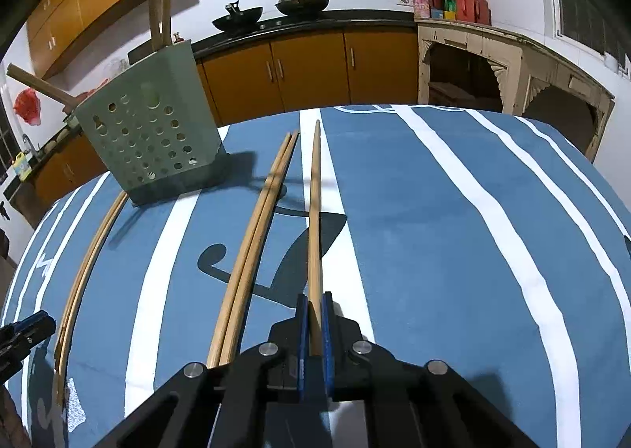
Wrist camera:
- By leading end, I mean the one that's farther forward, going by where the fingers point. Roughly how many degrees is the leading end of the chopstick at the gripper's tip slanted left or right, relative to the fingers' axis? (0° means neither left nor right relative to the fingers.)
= right by 1°
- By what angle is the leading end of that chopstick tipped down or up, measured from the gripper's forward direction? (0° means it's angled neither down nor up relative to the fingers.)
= up by 34°
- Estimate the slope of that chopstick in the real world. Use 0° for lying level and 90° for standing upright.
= 2°
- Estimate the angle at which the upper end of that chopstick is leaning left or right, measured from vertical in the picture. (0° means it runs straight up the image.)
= right by 1°
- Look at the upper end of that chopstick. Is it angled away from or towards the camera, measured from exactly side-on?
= away
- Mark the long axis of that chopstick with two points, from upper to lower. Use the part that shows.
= (316, 119) and (313, 355)
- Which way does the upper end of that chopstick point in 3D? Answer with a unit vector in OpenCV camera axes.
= x=0.01, y=-0.71, z=0.70
